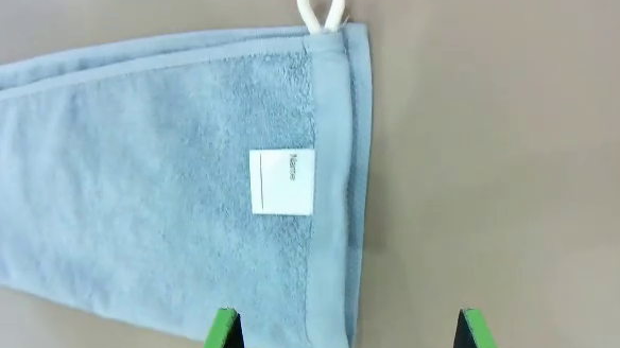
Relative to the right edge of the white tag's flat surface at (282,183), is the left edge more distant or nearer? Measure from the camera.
More distant
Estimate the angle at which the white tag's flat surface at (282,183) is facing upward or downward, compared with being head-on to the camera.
Down by 10 degrees
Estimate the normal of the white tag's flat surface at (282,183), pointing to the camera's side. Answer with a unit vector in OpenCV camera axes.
(-0.21, 0.14, -0.97)
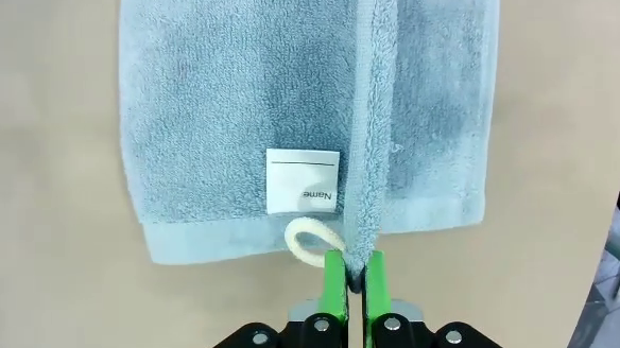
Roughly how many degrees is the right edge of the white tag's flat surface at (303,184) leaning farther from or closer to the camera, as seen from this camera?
0 degrees
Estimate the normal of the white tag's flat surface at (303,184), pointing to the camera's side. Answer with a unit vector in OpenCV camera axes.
(0.01, 0.32, -0.95)
